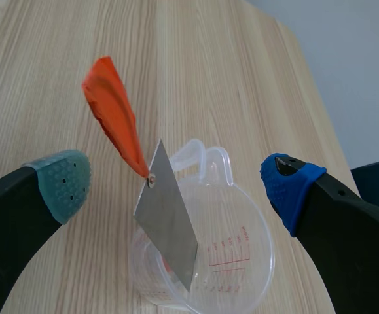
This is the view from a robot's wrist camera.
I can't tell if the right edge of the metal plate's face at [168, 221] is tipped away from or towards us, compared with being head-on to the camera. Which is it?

away

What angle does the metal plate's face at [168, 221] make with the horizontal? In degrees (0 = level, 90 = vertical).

51°

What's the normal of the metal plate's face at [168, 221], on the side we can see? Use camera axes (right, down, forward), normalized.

x=0.96, y=0.07, z=-0.25

